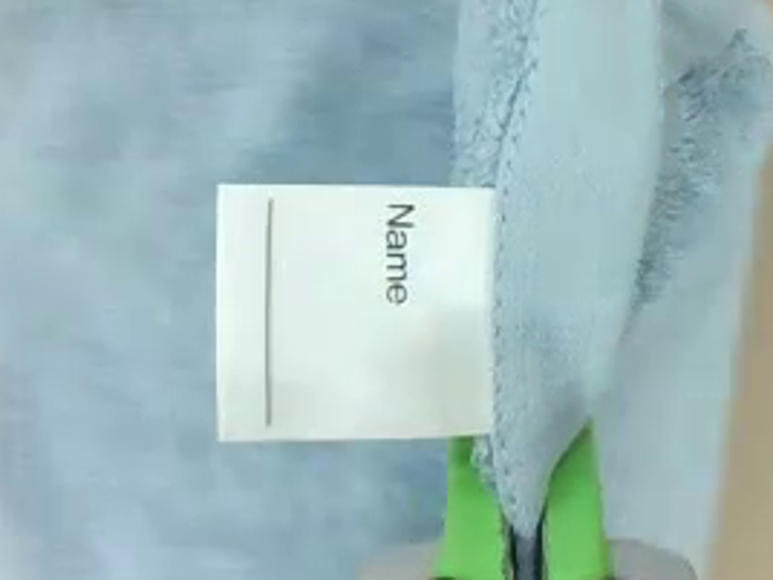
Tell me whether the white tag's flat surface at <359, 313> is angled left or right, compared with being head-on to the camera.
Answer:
right
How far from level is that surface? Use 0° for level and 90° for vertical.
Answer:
13 deg
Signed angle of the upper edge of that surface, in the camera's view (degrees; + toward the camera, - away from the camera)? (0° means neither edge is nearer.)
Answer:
6
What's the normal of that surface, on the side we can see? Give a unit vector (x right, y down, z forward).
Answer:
[0.19, 0.08, -0.98]
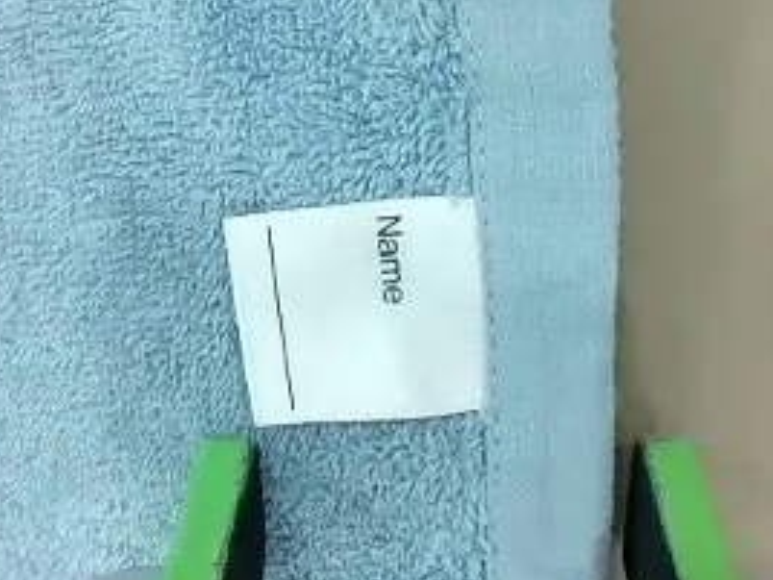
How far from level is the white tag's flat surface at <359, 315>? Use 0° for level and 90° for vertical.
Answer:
6 deg
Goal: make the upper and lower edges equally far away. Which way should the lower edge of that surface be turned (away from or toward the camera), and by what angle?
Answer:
turn it toward the camera by 17 deg
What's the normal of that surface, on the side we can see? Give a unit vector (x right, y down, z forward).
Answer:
[-0.18, 0.27, -0.95]
